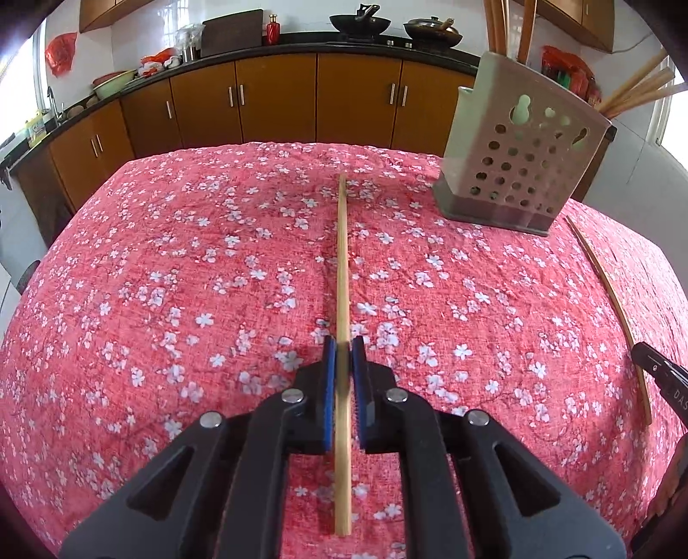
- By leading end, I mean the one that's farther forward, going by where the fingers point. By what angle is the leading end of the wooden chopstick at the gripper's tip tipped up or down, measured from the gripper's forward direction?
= Up by 36°
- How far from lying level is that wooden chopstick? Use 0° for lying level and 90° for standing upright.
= 0°
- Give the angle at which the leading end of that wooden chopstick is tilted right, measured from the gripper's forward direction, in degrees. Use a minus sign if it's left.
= 0
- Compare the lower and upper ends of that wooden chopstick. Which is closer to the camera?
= The lower end
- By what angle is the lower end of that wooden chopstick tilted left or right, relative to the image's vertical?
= 0°
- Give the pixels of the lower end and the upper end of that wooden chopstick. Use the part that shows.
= x=342, y=536 and x=342, y=173
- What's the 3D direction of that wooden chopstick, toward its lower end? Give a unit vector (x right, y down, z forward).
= [0.00, 0.78, -0.63]
